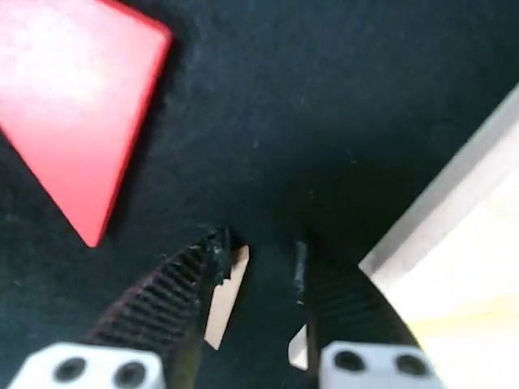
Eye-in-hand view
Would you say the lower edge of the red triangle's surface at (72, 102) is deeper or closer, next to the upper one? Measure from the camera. deeper
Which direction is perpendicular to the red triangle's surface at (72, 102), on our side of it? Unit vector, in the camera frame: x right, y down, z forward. [-0.02, 0.51, -0.86]
